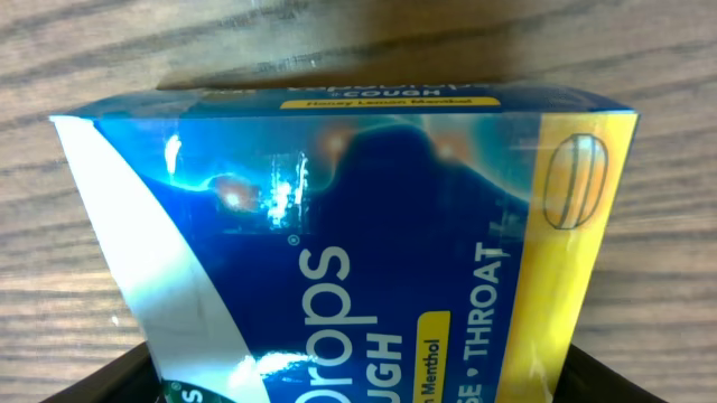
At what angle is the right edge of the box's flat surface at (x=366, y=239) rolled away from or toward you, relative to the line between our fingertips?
toward by 2°
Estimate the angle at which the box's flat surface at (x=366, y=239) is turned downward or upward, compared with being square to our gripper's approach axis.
up by 3°
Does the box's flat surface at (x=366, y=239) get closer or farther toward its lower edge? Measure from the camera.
farther
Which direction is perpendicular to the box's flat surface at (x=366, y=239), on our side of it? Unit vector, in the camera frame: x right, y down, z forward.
[-0.03, 0.37, -0.93]
